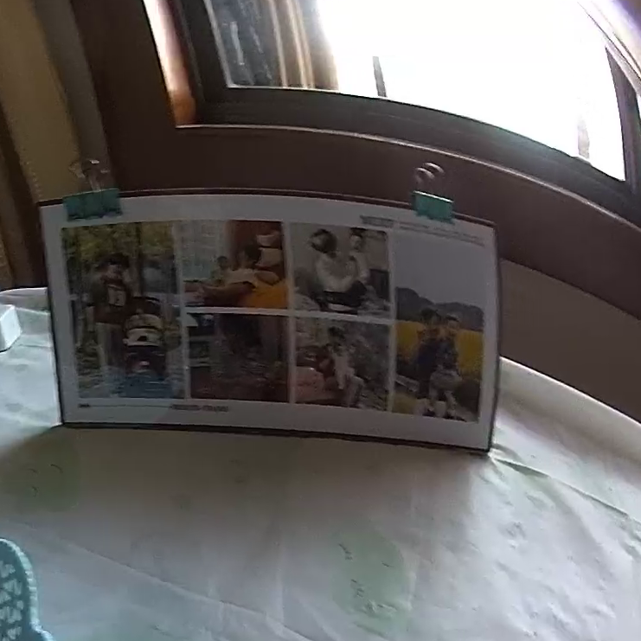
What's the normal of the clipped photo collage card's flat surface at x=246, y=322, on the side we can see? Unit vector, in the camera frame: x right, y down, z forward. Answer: (0.20, 0.06, -0.98)
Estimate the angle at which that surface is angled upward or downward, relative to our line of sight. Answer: 4° down
